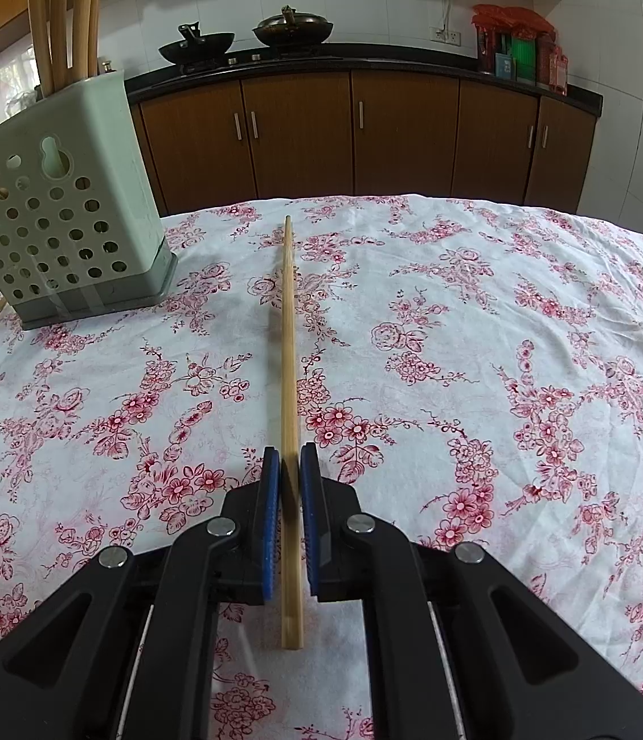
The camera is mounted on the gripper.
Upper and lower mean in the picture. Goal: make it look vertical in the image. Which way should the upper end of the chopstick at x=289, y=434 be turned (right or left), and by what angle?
turn it 1° right

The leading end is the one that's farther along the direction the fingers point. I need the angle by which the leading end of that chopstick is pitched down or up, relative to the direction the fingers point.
35° up

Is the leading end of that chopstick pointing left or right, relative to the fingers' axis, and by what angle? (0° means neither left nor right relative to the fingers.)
1° left

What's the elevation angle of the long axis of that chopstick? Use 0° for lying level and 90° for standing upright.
0°

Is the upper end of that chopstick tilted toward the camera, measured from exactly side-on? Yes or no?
no

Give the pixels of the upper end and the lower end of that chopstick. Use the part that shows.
x=287, y=216 and x=292, y=649

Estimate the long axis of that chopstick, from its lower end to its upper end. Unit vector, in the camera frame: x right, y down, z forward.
x=-0.07, y=-0.76, z=0.64

